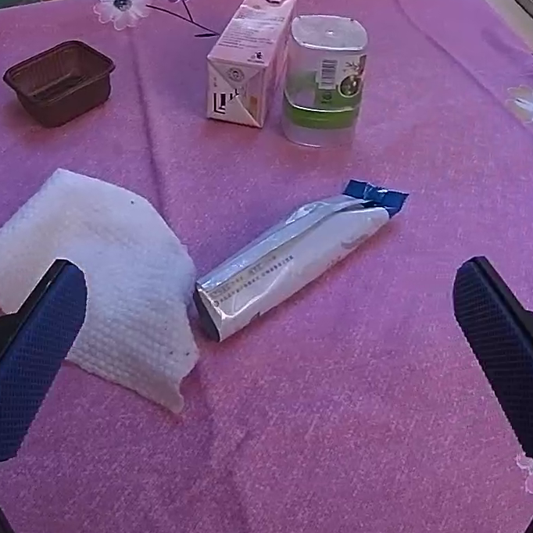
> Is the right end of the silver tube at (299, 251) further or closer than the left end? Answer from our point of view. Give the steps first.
Ends: right (397, 182); left (198, 317)
Axis, left to right (right, down, forward): [0.73, -0.48, 0.48]
Result: Further
